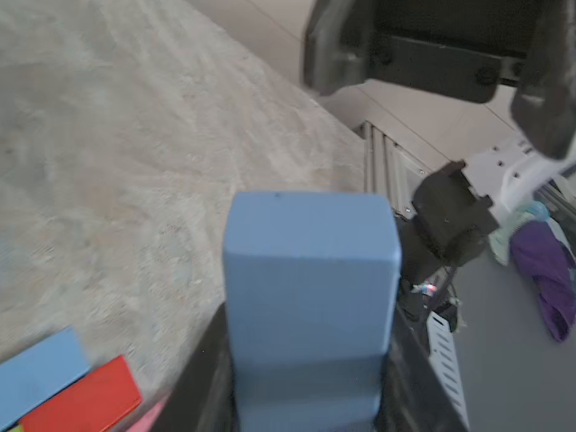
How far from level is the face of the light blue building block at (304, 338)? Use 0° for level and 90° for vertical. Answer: 82°
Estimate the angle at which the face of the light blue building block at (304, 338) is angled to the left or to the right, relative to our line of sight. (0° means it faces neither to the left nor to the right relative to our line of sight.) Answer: 2° to the left
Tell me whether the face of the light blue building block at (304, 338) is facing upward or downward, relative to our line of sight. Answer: downward
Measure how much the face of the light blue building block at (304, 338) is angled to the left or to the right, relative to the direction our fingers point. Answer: 0°
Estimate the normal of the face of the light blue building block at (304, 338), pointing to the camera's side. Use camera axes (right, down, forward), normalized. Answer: (-0.06, 0.59, -0.80)
